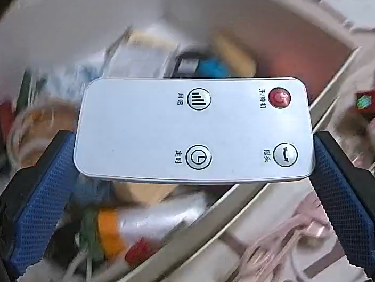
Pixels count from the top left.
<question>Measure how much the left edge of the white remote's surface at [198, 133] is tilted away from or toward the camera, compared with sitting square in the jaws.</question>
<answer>0°</answer>
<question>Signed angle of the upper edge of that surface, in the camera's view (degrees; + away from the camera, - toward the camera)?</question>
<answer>22</answer>
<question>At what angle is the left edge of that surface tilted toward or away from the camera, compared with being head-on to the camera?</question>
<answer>0°</answer>
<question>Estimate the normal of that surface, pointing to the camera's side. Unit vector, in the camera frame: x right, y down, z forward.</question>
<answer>x=-0.02, y=-0.35, z=-0.94</answer>
